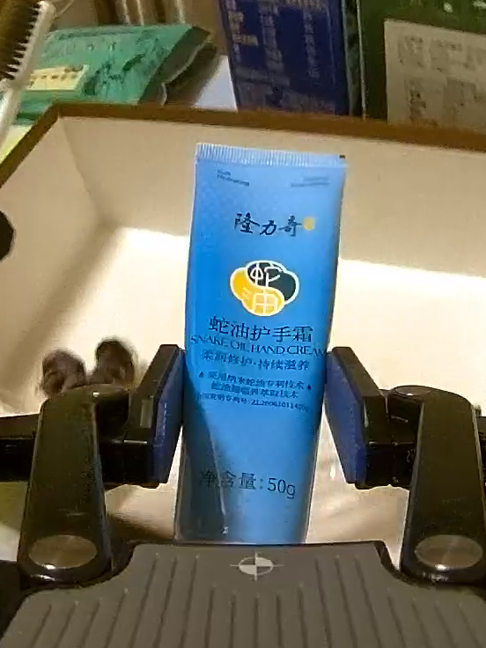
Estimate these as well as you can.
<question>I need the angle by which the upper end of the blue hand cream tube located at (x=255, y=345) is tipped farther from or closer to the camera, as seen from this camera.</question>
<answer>Closer by 2°</answer>
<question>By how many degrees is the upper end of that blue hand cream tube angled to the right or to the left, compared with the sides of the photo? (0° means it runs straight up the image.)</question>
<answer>Right by 3°</answer>
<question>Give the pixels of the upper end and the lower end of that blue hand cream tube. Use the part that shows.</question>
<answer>(x=264, y=147) and (x=246, y=543)</answer>
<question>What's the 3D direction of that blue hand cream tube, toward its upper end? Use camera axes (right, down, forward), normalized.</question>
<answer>x=0.05, y=-1.00, z=0.01</answer>
